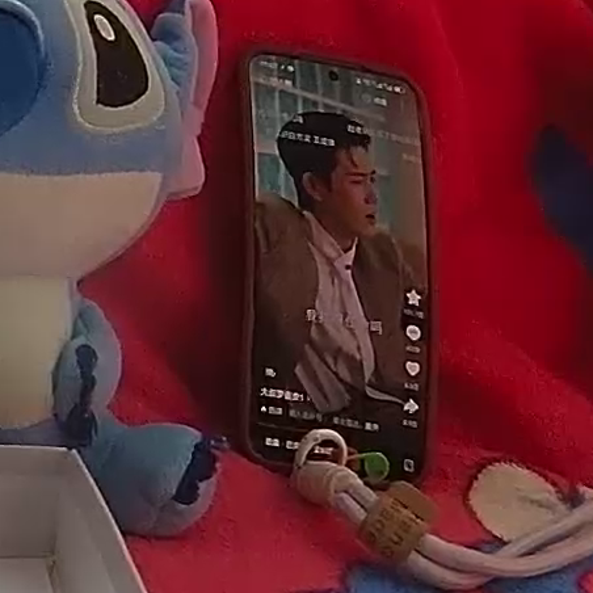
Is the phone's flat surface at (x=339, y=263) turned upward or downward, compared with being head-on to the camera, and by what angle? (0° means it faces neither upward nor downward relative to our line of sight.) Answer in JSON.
{"direction": "up", "degrees": 13}
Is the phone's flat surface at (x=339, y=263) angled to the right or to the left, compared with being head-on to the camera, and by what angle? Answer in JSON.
{"direction": "right", "degrees": 16}
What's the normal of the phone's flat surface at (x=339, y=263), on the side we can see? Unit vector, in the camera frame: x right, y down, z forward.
(0.23, -0.18, -0.96)
